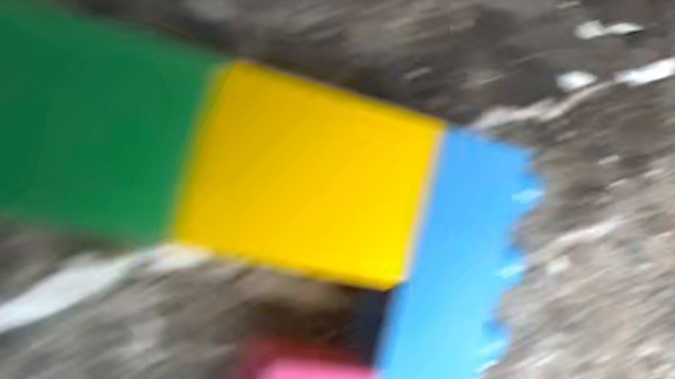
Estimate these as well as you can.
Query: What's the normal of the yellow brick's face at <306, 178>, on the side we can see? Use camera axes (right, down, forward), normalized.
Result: [0.14, 0.03, -0.99]
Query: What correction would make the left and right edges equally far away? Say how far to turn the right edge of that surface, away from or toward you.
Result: turn it 6 deg toward me
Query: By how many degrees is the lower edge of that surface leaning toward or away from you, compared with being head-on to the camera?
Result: 1 deg away from me
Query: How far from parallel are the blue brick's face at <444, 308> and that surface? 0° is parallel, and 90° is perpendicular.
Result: 0 deg
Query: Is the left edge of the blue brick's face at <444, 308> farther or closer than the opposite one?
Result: closer
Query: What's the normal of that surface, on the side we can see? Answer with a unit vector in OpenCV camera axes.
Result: [0.14, 0.03, -0.99]
